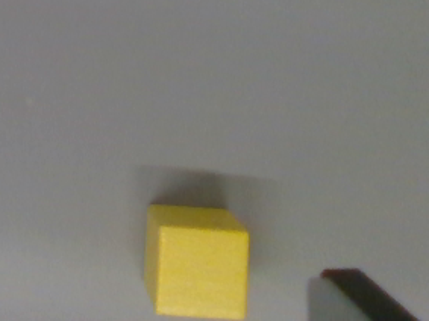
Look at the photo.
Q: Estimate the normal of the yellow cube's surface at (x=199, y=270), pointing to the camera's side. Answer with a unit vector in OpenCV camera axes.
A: x=0.22, y=0.07, z=-0.97
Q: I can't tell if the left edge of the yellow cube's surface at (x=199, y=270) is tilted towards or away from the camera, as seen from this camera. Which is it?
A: towards the camera
